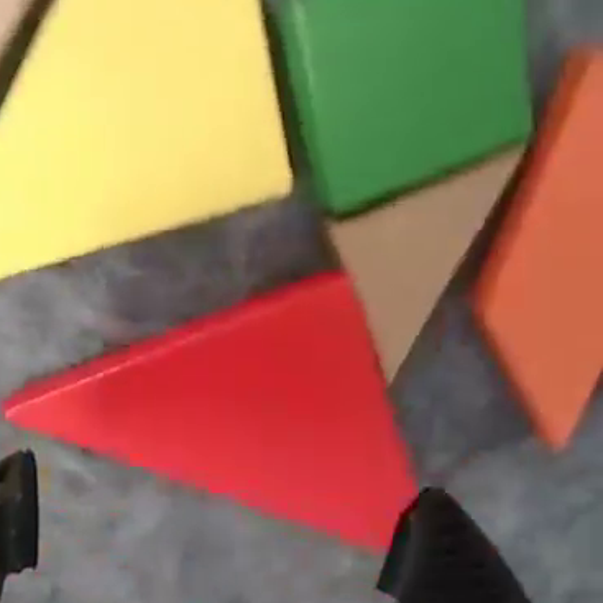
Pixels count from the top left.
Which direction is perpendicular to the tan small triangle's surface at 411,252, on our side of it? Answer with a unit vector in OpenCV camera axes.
(0.25, 0.30, -0.92)
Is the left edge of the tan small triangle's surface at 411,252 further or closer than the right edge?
Closer.
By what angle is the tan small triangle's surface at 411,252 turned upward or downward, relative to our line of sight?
Downward by 15 degrees.
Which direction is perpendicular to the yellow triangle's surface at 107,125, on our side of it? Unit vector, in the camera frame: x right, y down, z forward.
(0.24, 0.32, -0.92)
